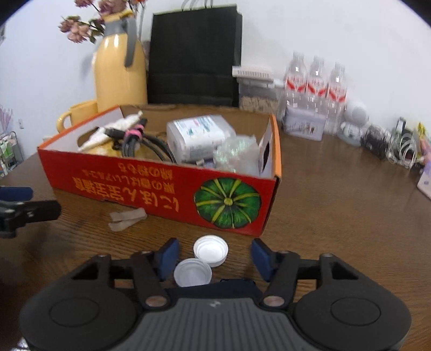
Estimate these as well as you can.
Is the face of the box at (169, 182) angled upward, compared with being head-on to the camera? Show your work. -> Normal (right, down, forward): (-0.23, 0.53, -0.81)
Result: no
